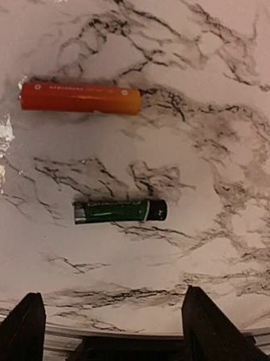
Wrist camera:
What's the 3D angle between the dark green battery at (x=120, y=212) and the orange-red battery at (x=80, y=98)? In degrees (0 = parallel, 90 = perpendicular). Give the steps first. Ends: left (x=74, y=212); right (x=167, y=210)
Axis, right to left (right, down, forward): [-0.99, 0.00, -0.17]
Other ends: right (x=141, y=101); left (x=20, y=97)
Other axis, left to right: [0.97, 0.00, 0.25]
Result: 5°.
